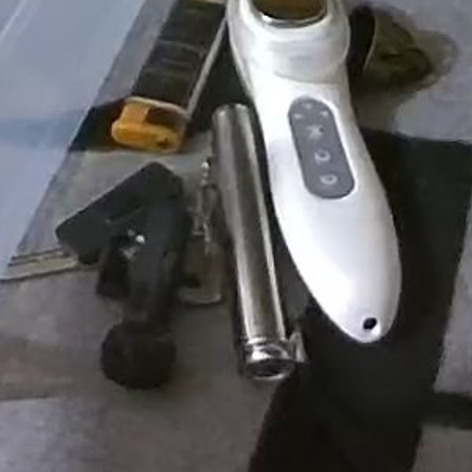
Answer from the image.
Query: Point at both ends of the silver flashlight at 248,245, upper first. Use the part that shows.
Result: 229,105 and 270,382
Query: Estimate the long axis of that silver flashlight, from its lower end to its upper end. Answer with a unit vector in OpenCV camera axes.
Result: [-0.09, -0.81, 0.58]
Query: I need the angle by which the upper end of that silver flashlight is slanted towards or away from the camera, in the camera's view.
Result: Away by 36°.
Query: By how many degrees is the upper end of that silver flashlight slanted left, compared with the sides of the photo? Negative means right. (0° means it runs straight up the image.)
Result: 8
